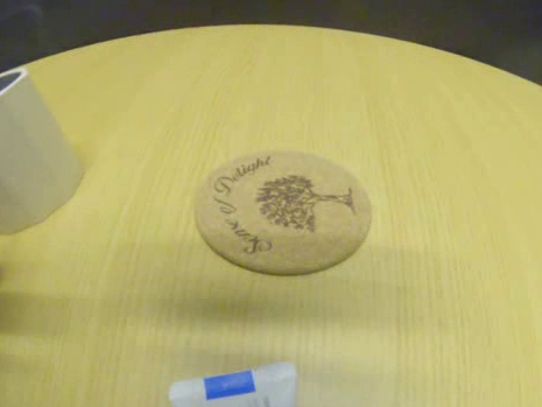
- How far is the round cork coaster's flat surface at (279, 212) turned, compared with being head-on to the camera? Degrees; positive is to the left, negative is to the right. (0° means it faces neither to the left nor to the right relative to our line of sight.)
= -5
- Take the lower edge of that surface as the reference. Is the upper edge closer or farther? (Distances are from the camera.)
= farther
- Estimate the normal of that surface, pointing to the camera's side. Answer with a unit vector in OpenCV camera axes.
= [0.05, -0.65, -0.76]
